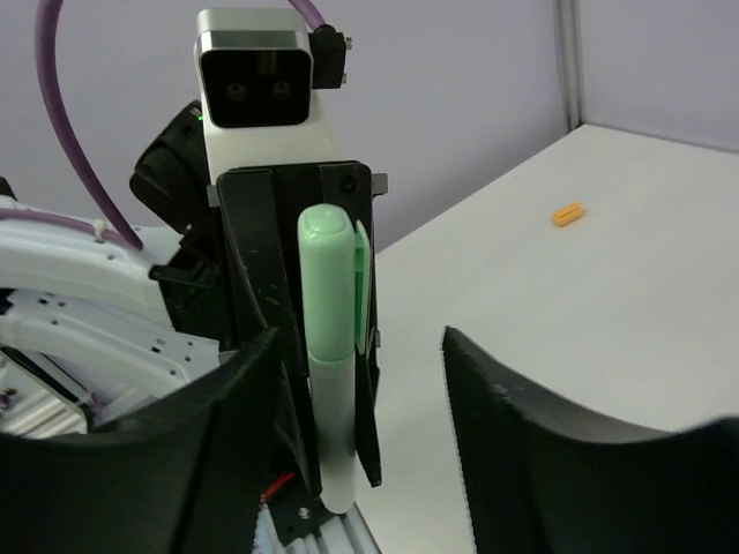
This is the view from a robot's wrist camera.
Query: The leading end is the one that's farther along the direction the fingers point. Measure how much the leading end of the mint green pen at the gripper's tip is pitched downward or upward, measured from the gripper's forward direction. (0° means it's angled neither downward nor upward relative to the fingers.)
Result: 68 degrees up
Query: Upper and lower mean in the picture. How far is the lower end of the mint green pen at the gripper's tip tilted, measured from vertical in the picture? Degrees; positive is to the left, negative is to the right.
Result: -2
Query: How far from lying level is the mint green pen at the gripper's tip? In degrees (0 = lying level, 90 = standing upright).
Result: 67 degrees
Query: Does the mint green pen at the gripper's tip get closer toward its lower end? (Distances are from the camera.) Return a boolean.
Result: false
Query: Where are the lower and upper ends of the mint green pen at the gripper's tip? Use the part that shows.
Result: (337,513) and (328,204)
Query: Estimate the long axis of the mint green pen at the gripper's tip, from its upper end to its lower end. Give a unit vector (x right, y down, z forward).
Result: x=-0.01, y=0.89, z=0.46
